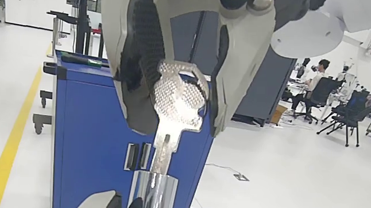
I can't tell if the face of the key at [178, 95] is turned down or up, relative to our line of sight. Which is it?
up
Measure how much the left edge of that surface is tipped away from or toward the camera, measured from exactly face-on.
away by 2°
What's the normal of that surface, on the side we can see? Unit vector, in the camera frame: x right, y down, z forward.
(0.00, -0.31, -0.95)
